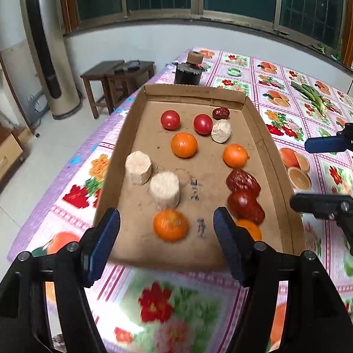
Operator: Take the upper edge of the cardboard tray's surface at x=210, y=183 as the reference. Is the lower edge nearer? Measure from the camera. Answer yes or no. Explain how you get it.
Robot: Normal (right, down, forward): (0.05, -0.59, -0.80)
Result: yes
